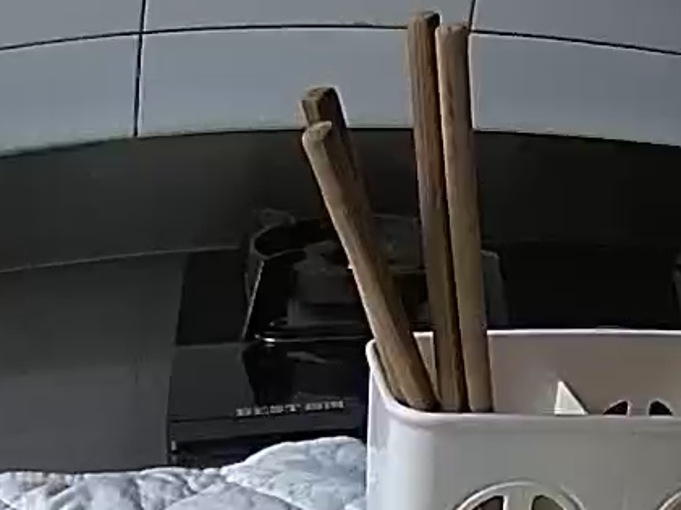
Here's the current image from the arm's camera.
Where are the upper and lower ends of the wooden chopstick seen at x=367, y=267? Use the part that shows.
x=318, y=121 and x=420, y=413
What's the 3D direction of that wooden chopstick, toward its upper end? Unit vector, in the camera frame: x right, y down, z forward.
x=-0.30, y=-0.77, z=-0.56
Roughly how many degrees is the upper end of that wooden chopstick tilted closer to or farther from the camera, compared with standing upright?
21° closer to the camera
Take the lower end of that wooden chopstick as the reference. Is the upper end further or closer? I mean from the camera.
Closer
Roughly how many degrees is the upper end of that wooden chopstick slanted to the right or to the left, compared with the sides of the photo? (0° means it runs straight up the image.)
19° to the left
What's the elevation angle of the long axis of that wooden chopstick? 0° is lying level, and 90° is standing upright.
63°
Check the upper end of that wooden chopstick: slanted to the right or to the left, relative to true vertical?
To the left
